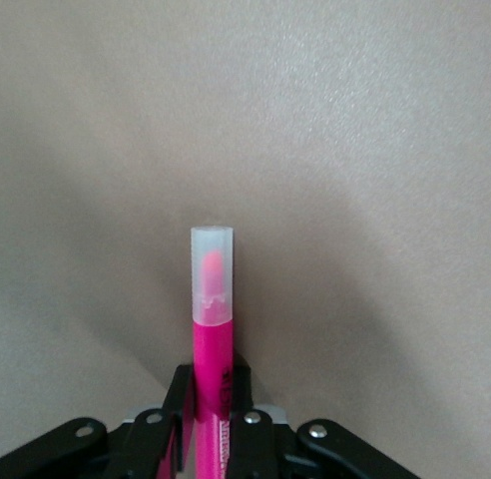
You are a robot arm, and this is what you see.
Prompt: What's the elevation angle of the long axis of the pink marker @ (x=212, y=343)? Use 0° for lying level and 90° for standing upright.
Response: 0 deg.

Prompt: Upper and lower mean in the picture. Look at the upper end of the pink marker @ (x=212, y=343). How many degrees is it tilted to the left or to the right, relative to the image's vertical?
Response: Left by 1 deg.

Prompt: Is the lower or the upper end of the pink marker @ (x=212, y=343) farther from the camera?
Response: Lower.

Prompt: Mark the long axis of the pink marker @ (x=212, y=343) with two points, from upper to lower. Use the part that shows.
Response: (x=211, y=226) and (x=213, y=478)

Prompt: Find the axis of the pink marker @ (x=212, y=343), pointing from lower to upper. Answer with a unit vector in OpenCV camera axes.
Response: x=0.01, y=-0.99, z=-0.16

